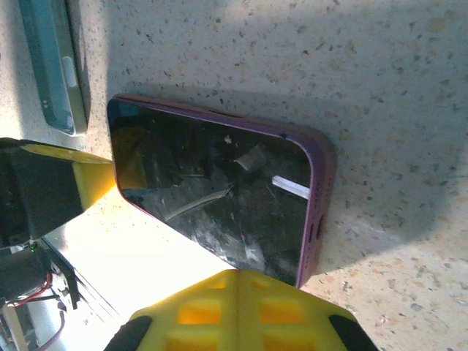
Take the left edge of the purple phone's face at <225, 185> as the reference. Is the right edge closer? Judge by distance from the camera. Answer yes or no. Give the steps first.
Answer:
Normal (right, down, forward): x=-0.66, y=0.27, z=-0.70
Result: Yes
